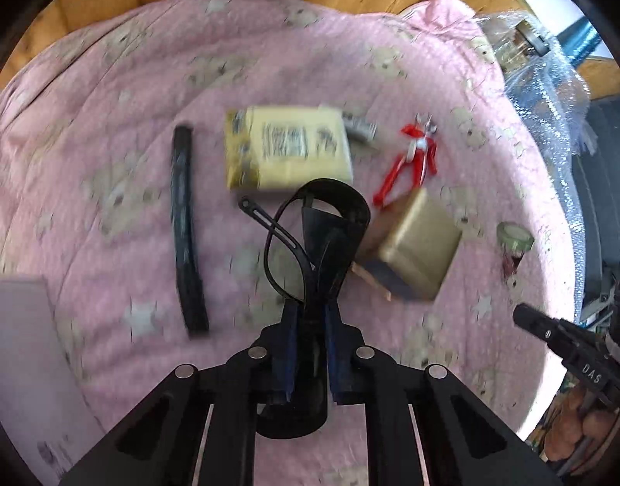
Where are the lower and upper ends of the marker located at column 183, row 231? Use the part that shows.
column 200, row 336 and column 183, row 124

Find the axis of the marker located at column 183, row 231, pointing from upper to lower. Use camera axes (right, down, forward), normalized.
[0.16, 0.98, -0.07]

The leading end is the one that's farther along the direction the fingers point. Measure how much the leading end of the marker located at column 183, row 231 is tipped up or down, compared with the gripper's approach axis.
up by 71 degrees

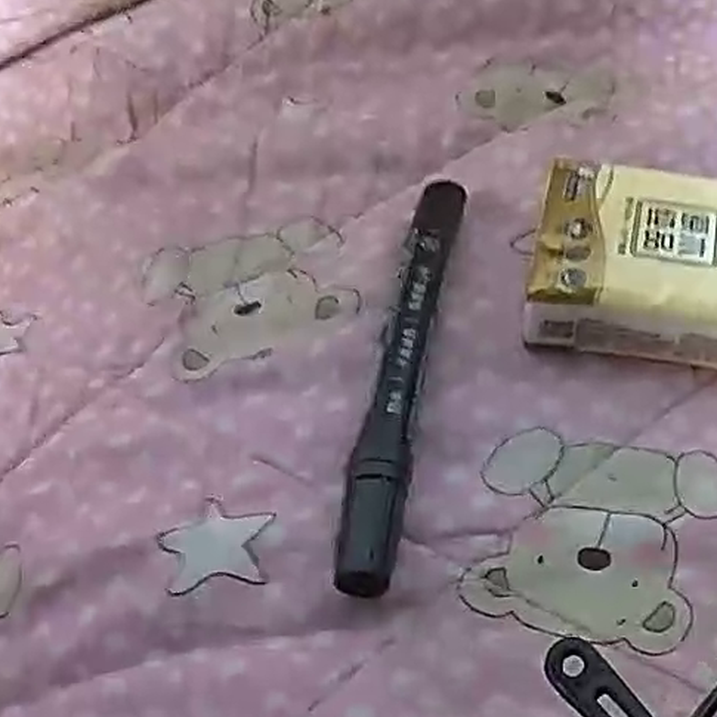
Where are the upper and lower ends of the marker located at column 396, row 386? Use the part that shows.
column 449, row 181 and column 359, row 597

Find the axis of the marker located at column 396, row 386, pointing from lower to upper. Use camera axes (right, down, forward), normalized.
[0.16, -0.77, 0.62]

